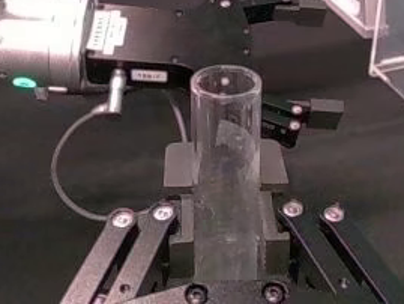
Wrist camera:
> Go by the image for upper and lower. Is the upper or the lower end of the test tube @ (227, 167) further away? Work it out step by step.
Ends: upper (225, 65); lower (230, 281)
Axis, lower to upper (right, down, forward): (-0.02, -0.94, -0.34)
Result: the lower end
